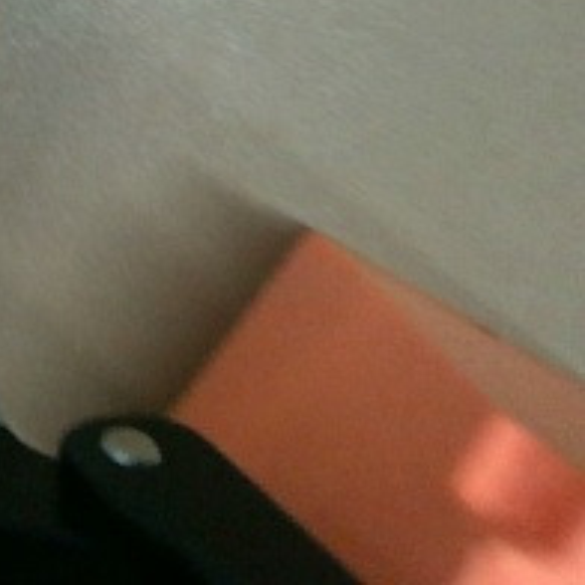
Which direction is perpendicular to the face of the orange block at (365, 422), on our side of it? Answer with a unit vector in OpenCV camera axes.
x=-0.69, y=-0.46, z=-0.55
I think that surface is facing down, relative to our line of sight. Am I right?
no
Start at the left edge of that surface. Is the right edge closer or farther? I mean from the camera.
closer
